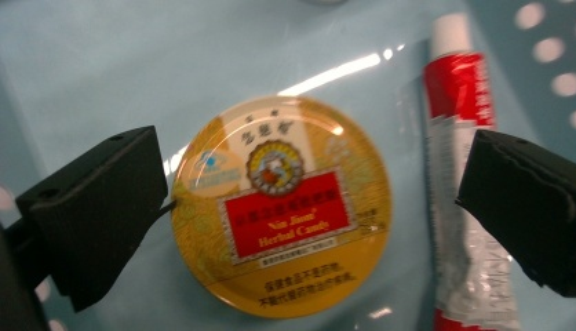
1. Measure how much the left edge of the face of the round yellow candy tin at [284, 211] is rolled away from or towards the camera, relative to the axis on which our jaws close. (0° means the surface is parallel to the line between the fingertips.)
towards by 5 deg
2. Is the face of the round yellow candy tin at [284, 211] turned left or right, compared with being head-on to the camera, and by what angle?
right by 4 deg
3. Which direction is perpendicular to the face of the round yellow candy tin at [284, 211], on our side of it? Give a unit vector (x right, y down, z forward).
[0.07, -0.08, -0.99]
